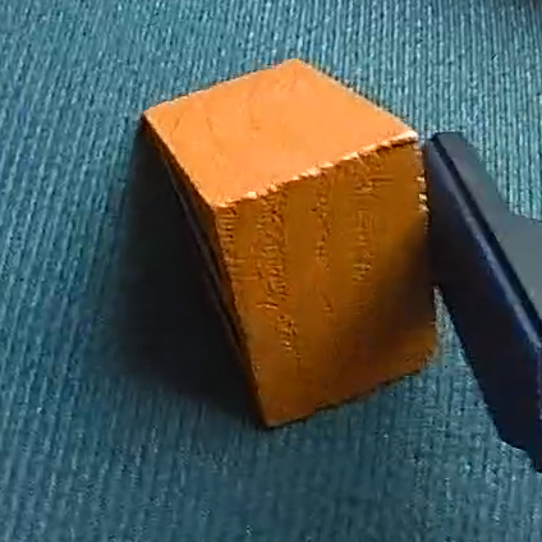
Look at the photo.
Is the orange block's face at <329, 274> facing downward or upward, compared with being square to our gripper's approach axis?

Up

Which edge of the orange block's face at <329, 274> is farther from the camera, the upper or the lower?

Lower

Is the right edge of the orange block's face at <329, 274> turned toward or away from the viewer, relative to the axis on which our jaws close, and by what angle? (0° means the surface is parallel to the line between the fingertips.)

Away by 14°

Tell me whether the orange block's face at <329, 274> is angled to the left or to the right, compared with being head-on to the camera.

Right

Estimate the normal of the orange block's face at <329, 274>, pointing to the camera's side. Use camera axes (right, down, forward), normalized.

[0.35, 0.47, -0.81]

